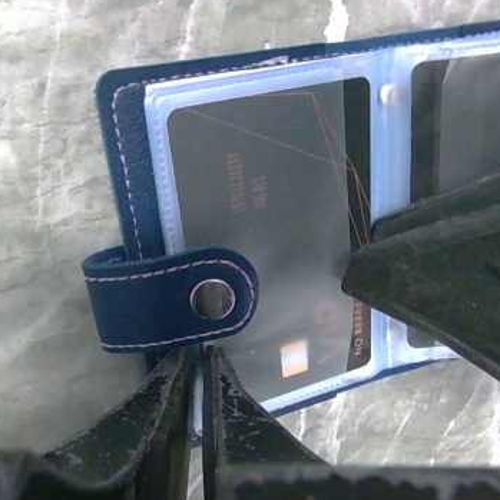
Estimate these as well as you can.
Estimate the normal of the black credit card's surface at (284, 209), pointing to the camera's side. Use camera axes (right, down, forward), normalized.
[0.40, 0.27, -0.88]
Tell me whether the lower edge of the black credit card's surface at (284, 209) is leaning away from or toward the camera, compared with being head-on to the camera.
Away
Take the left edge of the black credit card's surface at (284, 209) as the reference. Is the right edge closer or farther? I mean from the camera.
Farther
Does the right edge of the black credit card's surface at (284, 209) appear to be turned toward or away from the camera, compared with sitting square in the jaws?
Away
